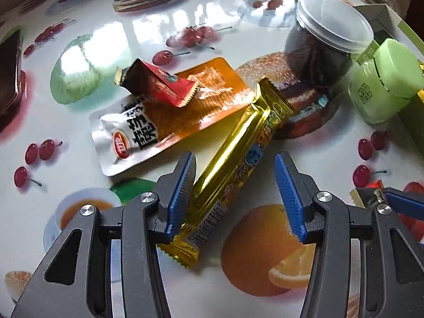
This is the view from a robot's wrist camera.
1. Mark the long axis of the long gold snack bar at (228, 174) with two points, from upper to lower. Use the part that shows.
(280, 86) and (173, 259)
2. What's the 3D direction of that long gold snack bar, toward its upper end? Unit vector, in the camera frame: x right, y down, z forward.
x=0.54, y=-0.81, z=0.22
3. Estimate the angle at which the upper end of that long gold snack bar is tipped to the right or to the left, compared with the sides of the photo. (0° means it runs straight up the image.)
right by 32°
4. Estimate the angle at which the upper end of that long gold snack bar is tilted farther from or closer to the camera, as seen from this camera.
farther by 15°
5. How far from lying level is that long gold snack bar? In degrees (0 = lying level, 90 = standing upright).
1°
